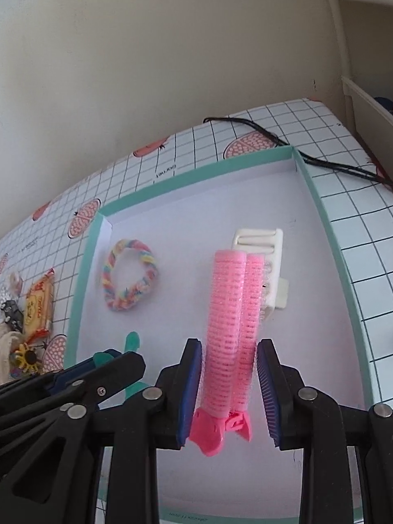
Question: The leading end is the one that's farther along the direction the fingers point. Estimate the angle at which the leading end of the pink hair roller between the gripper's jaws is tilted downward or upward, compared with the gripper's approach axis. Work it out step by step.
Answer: Ends: upper x=232, y=250; lower x=208, y=456
Axis, lower to upper (right, down, forward): (0.12, -0.99, 0.10)
Fingers: (0.11, -0.19, 0.98)
Result: Up by 73 deg.

